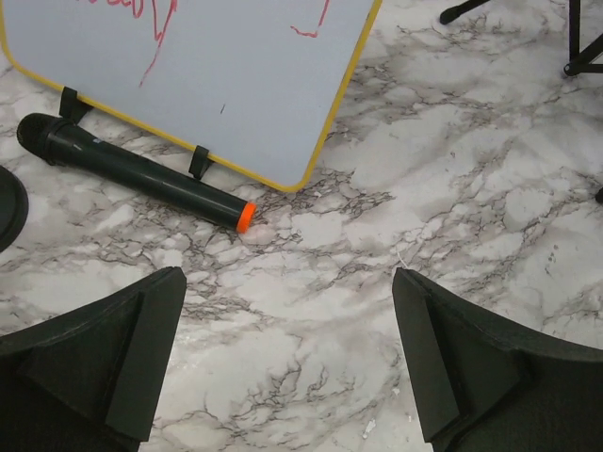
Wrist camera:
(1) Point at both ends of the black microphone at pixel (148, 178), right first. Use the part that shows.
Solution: (250, 220) and (19, 124)
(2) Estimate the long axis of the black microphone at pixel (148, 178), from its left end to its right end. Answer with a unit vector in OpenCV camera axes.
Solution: (0.92, 0.39, 0.09)
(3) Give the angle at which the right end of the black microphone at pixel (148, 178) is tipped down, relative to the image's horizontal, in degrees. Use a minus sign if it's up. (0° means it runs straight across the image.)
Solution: 23
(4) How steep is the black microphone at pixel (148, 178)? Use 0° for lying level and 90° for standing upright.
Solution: 5 degrees
